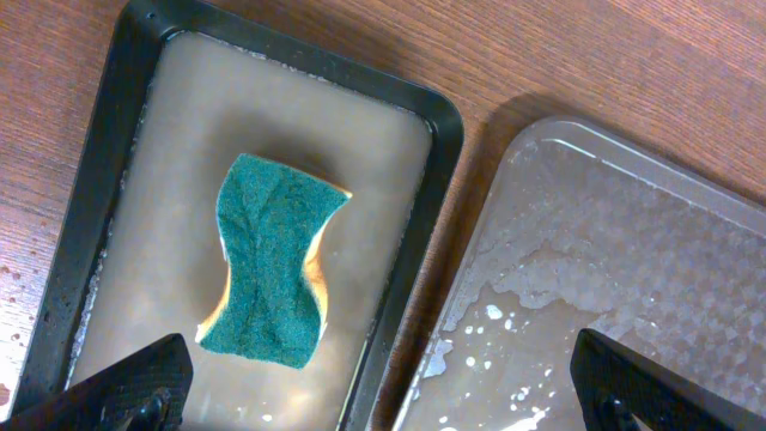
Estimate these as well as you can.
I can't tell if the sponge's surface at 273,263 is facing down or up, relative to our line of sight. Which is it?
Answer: Down.
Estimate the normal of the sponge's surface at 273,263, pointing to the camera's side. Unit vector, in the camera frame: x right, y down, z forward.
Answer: [0.15, 0.11, -0.98]
